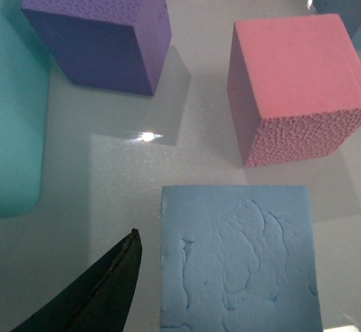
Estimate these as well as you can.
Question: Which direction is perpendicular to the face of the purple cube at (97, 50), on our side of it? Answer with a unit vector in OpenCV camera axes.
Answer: [-0.18, 0.93, -0.33]

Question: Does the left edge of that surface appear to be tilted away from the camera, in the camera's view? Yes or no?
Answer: yes

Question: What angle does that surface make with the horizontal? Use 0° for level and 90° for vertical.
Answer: 88°

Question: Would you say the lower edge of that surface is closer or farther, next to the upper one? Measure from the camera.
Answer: farther

